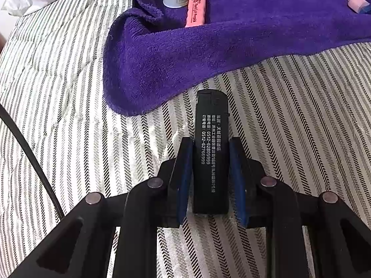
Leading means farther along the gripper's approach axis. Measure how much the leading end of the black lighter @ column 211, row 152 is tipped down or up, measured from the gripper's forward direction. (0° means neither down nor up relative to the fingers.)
Up by 46 degrees

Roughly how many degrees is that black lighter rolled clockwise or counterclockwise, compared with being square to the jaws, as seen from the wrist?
Clockwise by 2 degrees

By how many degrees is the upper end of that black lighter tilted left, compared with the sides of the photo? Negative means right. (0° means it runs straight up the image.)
-2

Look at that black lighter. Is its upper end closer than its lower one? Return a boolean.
False

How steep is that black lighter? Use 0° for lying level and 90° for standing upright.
2 degrees

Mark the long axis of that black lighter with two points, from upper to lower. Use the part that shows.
column 212, row 89 and column 209, row 214

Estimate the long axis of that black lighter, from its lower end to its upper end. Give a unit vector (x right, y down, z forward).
(0.07, -0.96, 0.26)

